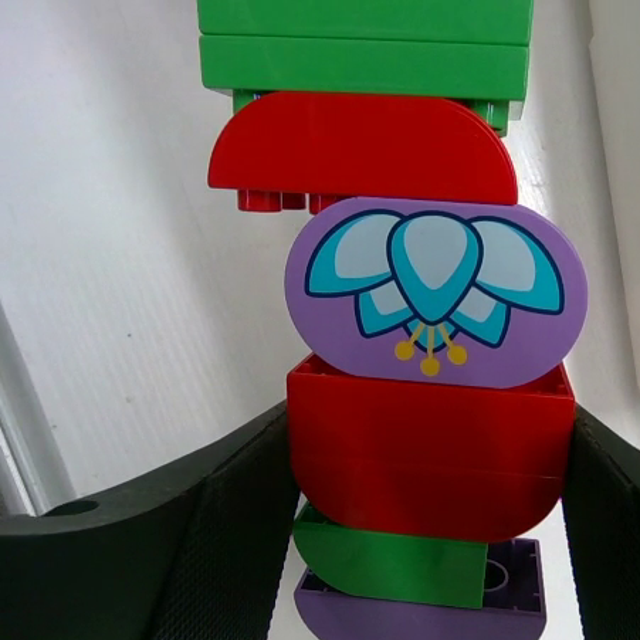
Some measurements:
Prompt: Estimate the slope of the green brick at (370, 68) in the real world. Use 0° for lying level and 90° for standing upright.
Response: 9°

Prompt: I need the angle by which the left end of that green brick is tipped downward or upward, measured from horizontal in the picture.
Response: Upward by 4°

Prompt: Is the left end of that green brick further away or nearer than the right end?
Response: Further away

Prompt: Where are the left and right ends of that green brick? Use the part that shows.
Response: (200, 58) and (527, 78)

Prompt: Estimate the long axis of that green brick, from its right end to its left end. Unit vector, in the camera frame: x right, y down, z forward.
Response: (-0.96, -0.08, 0.28)

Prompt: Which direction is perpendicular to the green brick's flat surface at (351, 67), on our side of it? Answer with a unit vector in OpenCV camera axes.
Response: (-0.29, 0.26, -0.92)

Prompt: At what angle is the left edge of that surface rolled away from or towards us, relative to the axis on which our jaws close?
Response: Away from us by 4°

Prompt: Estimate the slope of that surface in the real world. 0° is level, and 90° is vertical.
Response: 22°

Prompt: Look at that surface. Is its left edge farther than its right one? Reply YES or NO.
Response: YES

